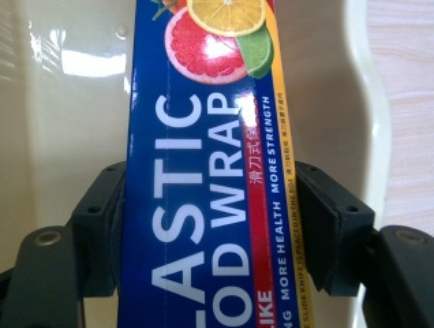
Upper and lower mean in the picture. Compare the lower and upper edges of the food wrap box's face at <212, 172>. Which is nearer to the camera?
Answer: lower
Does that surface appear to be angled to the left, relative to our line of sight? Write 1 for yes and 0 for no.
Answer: 0
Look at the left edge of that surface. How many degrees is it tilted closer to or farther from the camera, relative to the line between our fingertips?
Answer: closer by 2 degrees
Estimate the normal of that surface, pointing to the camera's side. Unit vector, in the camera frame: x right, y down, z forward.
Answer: (0.16, -0.24, -0.96)
